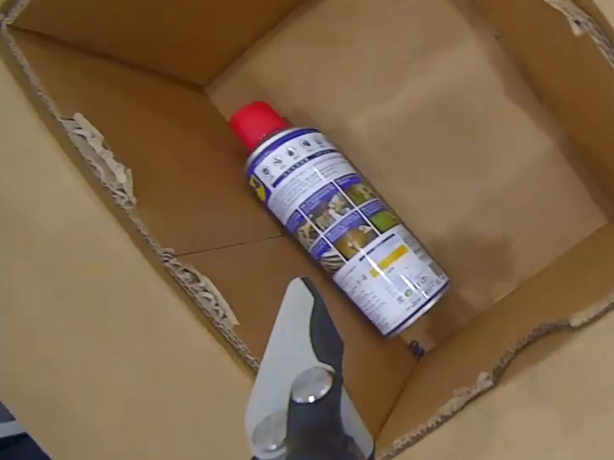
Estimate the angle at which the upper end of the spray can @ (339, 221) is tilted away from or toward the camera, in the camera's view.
14° away from the camera
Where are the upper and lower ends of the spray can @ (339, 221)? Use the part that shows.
(241, 107) and (422, 315)
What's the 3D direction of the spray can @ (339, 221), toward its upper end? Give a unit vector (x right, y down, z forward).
[-0.60, -0.76, 0.25]
